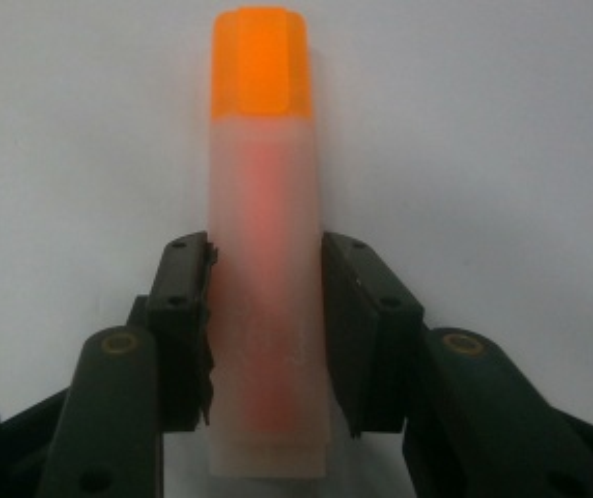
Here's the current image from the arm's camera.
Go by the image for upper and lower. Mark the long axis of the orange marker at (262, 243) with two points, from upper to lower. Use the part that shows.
(254, 8) and (270, 476)

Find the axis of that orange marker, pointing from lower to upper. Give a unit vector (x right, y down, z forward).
x=-0.05, y=-0.99, z=0.15

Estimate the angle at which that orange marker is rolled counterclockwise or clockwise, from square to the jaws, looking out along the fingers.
1° counterclockwise

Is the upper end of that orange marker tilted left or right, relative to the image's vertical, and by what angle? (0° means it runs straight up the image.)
2° left

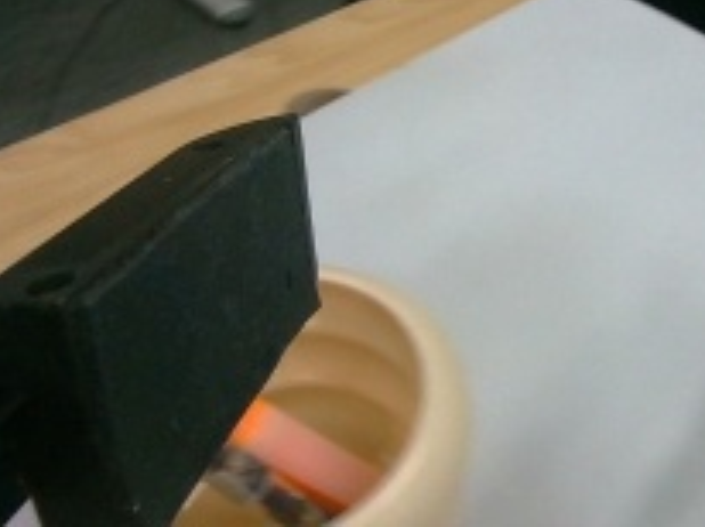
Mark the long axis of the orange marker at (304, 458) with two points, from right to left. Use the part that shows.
(365, 497) and (242, 417)

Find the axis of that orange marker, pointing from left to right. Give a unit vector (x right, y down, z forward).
x=0.80, y=0.51, z=-0.31

